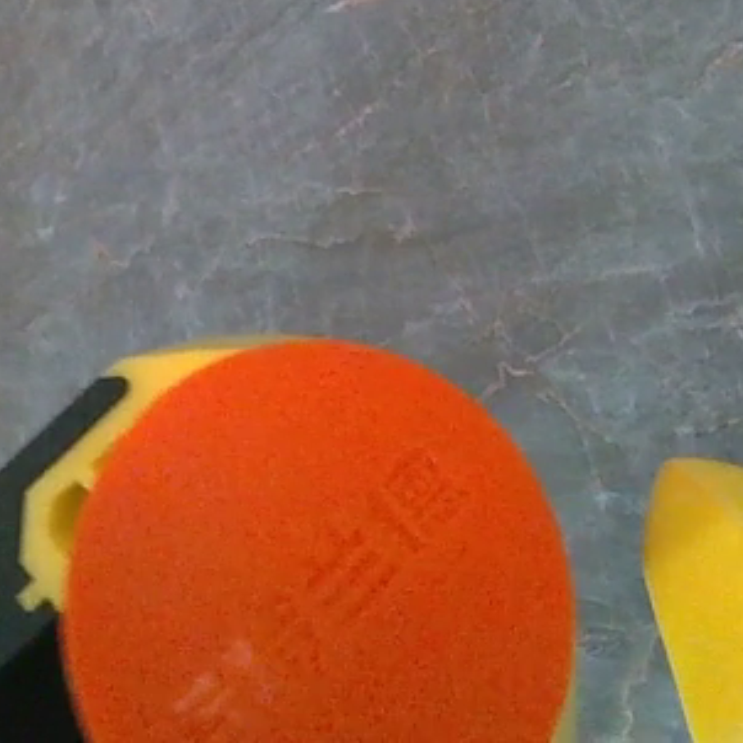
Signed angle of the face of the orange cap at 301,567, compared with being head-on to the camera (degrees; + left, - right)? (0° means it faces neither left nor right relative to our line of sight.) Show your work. Normal (right, down, forward): [0.01, -0.14, -0.99]
Result: 4
